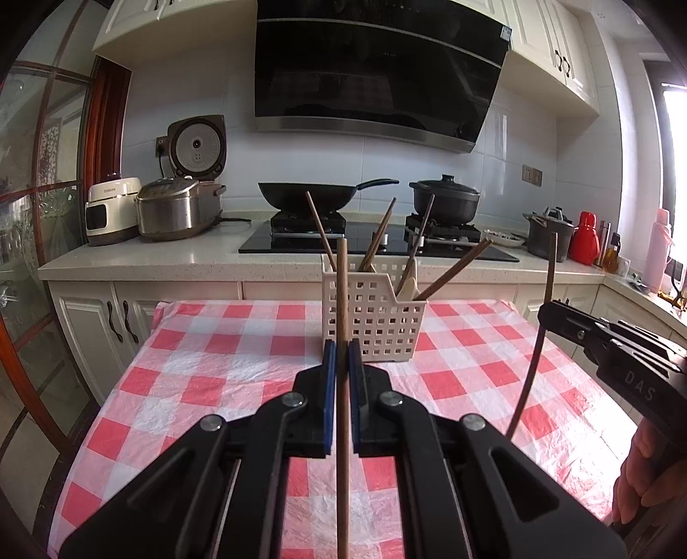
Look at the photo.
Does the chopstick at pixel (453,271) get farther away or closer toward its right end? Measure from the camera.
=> closer
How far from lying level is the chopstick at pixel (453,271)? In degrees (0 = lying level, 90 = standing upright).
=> 53°
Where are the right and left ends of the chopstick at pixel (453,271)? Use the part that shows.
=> (489,239) and (415,302)
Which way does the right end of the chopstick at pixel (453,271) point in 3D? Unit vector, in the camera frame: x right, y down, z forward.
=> [0.51, -0.58, -0.63]
